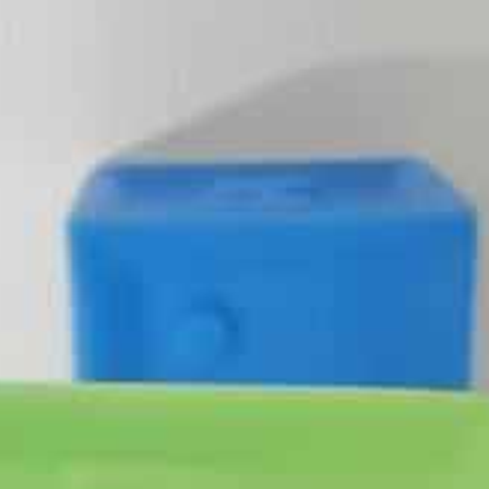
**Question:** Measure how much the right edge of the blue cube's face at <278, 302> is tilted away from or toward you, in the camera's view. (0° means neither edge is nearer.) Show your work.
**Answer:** Normal (right, down, forward): [0.01, 0.12, -0.99]
Result: Away from me by 2°

